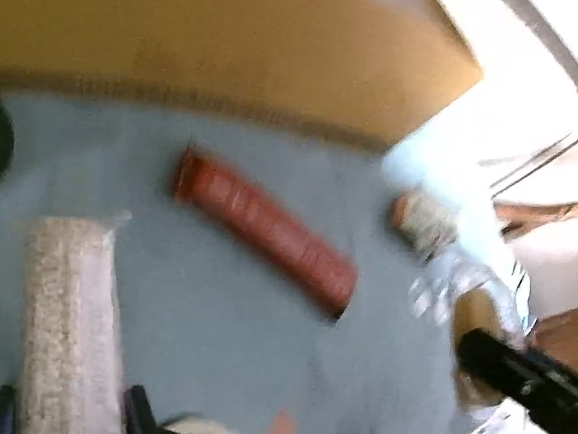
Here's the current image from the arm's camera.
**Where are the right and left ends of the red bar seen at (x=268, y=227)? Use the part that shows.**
(x=352, y=300) and (x=180, y=160)

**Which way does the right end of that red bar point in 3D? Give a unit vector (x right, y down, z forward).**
[0.76, 0.60, 0.25]

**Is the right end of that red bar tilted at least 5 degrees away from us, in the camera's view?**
yes

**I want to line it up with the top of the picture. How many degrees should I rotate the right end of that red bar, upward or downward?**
turn it 39 degrees up

